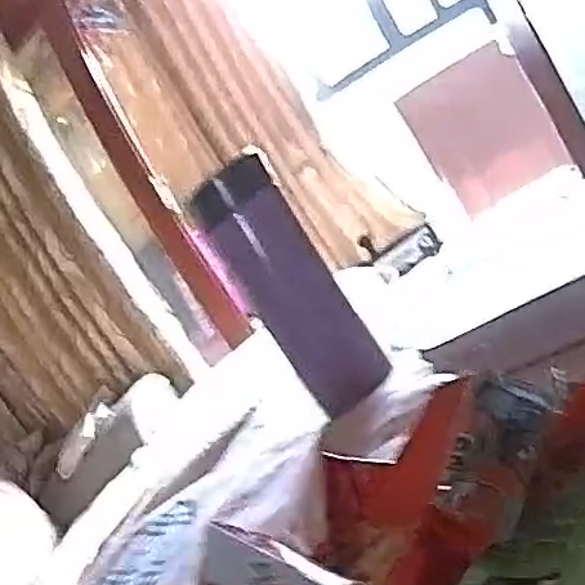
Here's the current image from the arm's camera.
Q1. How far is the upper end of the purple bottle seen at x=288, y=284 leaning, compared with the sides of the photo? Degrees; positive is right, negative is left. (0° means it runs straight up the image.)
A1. -31

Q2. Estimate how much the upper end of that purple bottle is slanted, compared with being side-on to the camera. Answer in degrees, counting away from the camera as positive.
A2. 0

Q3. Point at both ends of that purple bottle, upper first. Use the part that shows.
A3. x=221, y=166 and x=361, y=400

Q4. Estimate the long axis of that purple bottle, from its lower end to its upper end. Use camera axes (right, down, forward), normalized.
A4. (-0.56, -0.83, -0.01)

